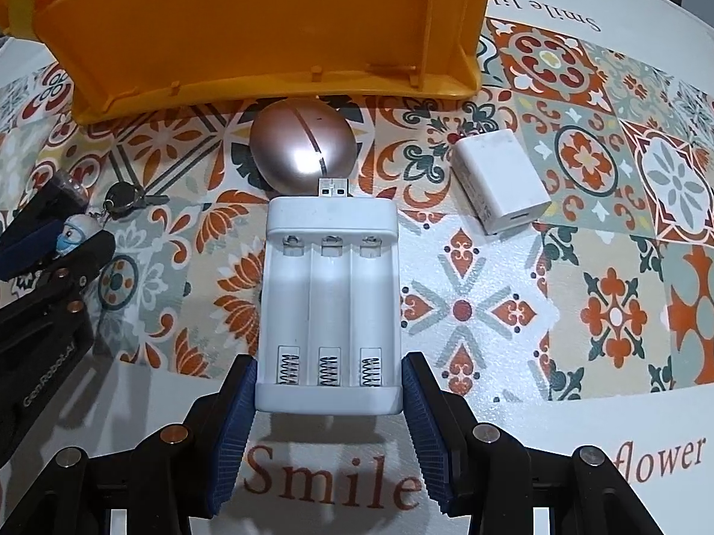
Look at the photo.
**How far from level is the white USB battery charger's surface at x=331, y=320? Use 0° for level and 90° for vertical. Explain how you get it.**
Normal (right, down, forward): x=0.04, y=-0.36, z=-0.93
Up: x=-0.02, y=-0.33, z=-0.94
Result: 4 deg

